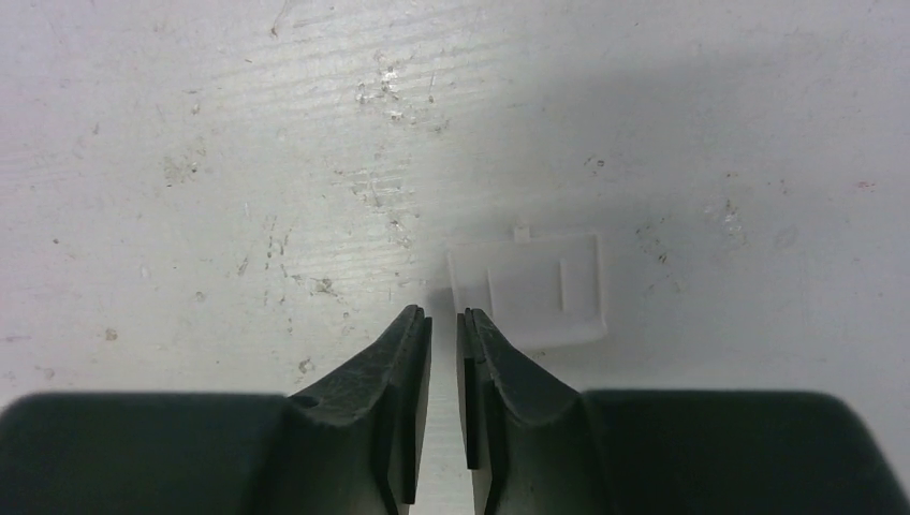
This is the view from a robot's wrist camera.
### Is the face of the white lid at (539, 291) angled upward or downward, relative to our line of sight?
Downward.

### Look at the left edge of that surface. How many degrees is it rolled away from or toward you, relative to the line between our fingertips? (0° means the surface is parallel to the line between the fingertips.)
Away from me by 6°.

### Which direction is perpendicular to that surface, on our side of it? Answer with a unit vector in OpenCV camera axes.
x=-0.09, y=0.31, z=-0.95

